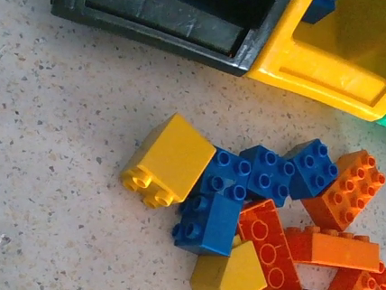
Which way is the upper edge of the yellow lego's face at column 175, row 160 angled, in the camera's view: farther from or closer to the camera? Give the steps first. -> Normal (right, down, forward): [0.49, -0.26, -0.83]
Result: Farther from the camera
